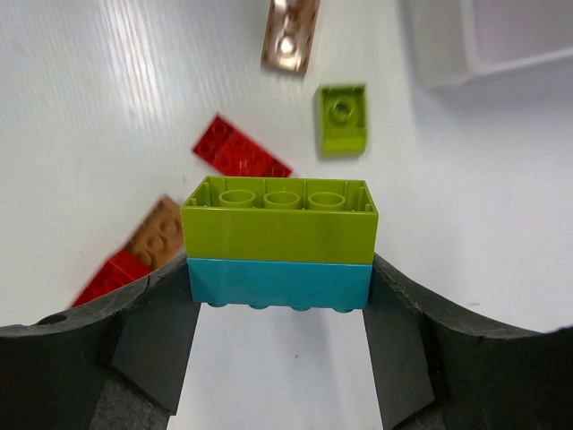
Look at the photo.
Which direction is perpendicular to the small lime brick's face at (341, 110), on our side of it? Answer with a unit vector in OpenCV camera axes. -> (0.01, 0.20, -0.98)
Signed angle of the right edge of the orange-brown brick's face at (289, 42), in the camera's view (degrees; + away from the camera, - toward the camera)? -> 0
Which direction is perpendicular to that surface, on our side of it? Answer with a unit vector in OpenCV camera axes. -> (-0.01, 0.21, -0.98)
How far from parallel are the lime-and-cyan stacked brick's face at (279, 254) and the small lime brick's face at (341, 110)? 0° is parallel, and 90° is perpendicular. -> 13°.
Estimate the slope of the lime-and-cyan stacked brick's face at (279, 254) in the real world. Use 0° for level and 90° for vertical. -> 15°.
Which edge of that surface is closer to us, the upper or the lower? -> Upper.
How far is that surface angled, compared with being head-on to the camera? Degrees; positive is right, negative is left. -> -5
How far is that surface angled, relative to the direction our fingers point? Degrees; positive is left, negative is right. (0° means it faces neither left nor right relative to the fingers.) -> 2
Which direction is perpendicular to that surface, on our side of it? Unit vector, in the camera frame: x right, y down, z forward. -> (-0.06, 0.40, -0.92)
